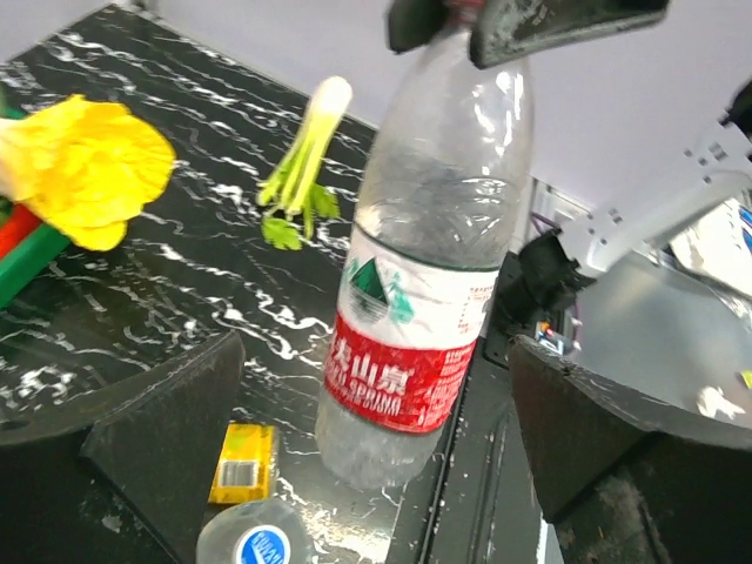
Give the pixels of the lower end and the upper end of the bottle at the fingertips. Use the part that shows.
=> (x=367, y=490) and (x=490, y=3)
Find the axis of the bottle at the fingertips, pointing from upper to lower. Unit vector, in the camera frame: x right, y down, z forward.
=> x=-0.21, y=0.93, z=0.30
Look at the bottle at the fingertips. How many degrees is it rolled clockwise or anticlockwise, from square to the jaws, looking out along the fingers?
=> clockwise by 13 deg
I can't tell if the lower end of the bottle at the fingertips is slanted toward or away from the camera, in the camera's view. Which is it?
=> away from the camera
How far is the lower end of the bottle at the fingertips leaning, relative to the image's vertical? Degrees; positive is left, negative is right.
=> 14
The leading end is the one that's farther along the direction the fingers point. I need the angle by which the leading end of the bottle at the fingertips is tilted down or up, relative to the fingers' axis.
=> up by 59 deg
